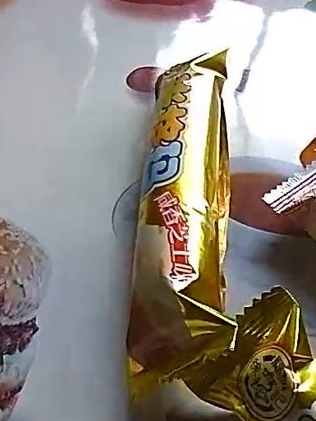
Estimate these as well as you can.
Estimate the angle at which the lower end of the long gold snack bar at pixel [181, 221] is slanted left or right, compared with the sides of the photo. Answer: 4° left.
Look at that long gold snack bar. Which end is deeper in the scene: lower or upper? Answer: Upper.
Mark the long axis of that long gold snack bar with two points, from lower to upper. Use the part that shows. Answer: [178, 396] and [202, 48]
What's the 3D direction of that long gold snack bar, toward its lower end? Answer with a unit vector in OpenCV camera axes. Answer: (-0.07, 0.79, -0.61)
